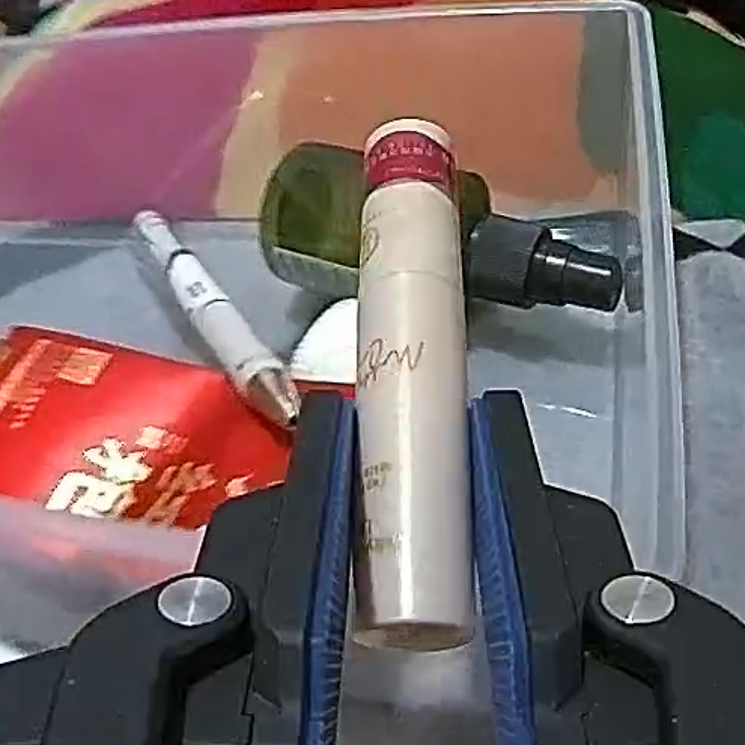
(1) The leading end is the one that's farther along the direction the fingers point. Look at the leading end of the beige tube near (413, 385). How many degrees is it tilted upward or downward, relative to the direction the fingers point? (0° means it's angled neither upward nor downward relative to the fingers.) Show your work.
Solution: Ends: upper (413, 119); lower (411, 649)
Axis, lower to upper (right, down, forward): [0.03, -0.83, 0.56]
Fingers: [0.02, -0.43, 0.90]
Result: 31° up
